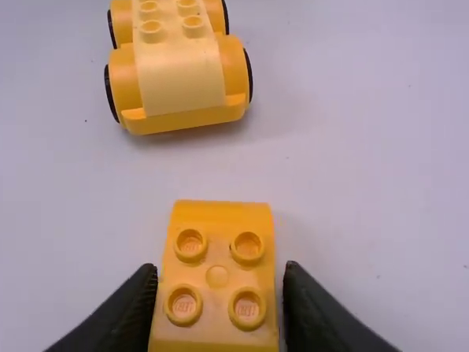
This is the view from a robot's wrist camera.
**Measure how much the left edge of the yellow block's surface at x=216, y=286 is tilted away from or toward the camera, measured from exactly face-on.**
0°.

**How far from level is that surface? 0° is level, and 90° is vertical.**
4°.

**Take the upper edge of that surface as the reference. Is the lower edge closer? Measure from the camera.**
Yes.

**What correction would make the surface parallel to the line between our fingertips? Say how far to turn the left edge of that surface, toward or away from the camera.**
Turn it away from the camera by 1°.

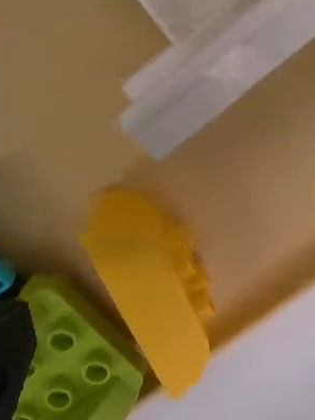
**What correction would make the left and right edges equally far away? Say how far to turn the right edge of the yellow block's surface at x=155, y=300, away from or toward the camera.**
Turn it away from the camera by 4°.

